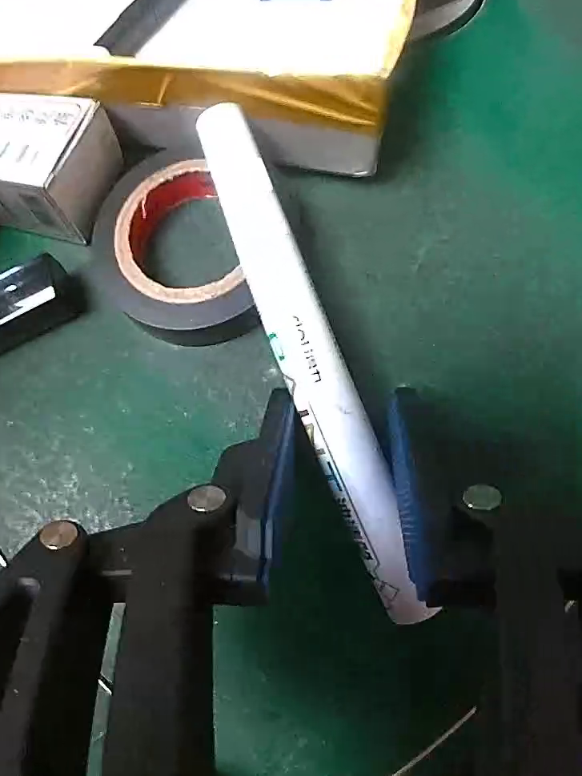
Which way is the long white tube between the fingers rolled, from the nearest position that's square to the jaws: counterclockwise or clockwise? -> counterclockwise
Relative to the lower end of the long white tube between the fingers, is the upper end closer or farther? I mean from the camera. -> farther
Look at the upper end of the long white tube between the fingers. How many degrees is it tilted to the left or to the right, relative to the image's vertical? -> 22° to the left
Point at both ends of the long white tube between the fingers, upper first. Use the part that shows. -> (x=217, y=105) and (x=421, y=620)
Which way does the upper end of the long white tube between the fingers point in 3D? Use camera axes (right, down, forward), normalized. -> [-0.35, -0.93, 0.09]
